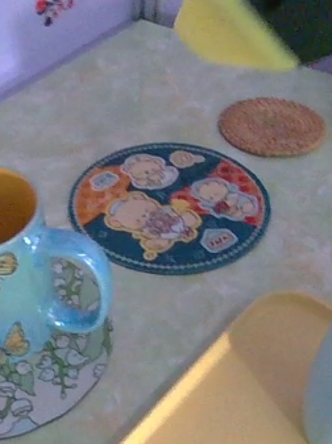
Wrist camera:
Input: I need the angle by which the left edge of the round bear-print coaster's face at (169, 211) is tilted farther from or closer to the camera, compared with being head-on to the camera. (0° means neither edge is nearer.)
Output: 6 deg closer
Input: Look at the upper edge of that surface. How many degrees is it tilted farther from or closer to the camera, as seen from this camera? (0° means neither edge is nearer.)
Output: 50 deg farther
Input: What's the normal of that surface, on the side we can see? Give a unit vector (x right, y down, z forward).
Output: [0.06, -0.75, -0.66]
